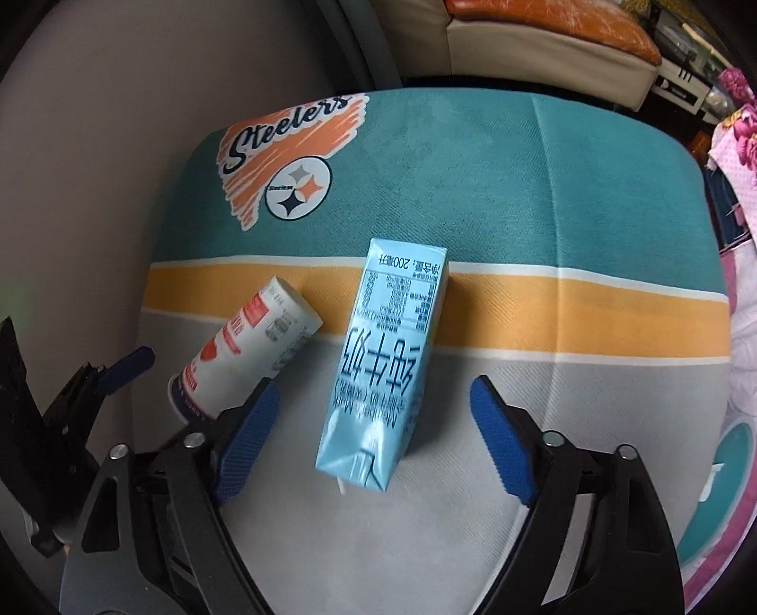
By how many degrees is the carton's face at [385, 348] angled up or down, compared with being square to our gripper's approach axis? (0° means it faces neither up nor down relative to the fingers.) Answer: 25° up
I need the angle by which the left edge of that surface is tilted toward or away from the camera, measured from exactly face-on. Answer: 13° away
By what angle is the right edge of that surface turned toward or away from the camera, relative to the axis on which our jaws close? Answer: 16° toward
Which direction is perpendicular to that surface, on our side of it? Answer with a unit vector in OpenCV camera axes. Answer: (-0.26, -0.16, -0.95)
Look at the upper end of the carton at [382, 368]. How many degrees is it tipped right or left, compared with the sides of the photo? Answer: 13° right
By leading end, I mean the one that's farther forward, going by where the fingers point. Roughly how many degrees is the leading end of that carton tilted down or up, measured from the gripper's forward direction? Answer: 70° up
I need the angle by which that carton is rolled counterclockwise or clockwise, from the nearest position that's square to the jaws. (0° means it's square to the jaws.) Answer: 13° clockwise
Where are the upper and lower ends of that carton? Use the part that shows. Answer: [410, 239] and [351, 494]
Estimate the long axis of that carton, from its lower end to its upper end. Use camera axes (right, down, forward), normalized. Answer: (0.22, -0.97, 0.09)
